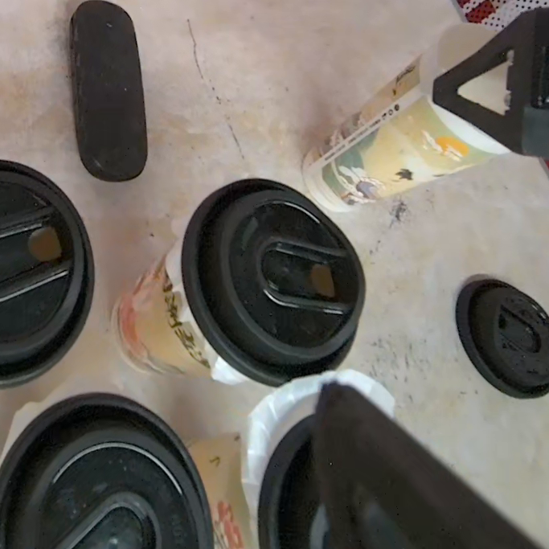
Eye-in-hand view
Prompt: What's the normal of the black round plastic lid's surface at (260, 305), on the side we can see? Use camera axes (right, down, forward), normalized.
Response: x=0.54, y=-0.20, z=-0.82

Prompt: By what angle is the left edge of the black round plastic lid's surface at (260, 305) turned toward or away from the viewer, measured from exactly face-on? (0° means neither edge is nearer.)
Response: 32° toward.

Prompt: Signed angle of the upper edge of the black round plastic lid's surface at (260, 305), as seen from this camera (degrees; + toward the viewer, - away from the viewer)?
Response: -11

